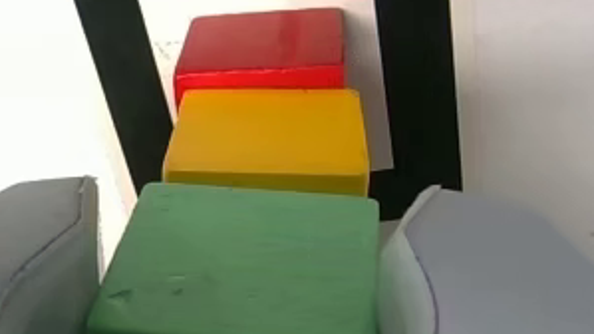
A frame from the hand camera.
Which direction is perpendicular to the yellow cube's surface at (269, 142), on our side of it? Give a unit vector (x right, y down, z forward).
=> [0.00, -0.86, -0.51]
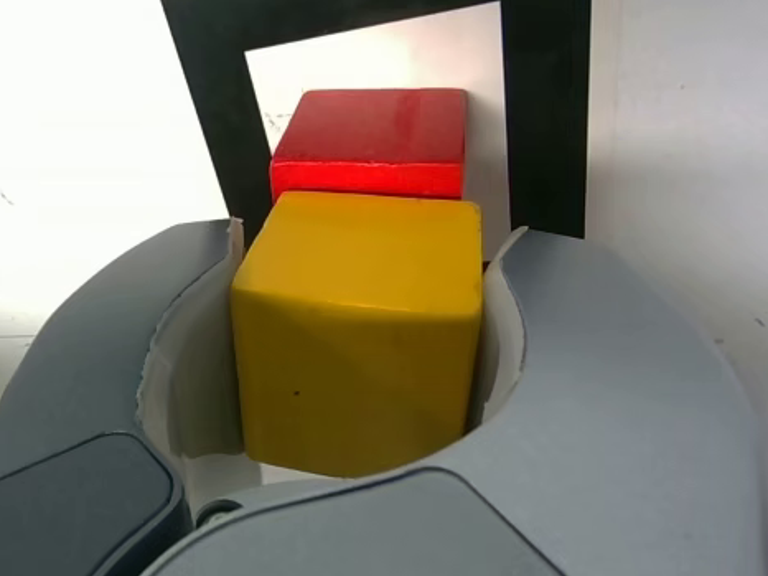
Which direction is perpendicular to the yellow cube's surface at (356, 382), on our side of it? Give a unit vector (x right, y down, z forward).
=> [-0.09, 0.45, -0.89]
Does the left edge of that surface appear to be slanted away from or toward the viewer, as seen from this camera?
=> away
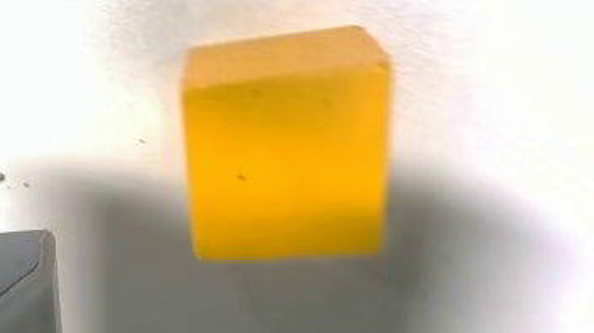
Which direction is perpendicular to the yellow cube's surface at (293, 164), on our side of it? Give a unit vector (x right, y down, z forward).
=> [0.11, 0.36, -0.93]
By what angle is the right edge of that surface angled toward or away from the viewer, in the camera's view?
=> 6 degrees away
